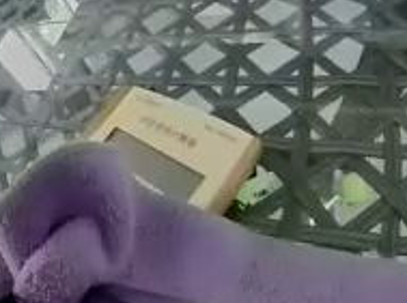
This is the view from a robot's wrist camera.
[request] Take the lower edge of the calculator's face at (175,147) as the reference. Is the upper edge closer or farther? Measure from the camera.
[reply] farther
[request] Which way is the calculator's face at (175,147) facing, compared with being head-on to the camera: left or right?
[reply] left
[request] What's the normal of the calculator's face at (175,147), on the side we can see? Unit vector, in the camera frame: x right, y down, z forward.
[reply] [-0.16, -0.45, -0.88]
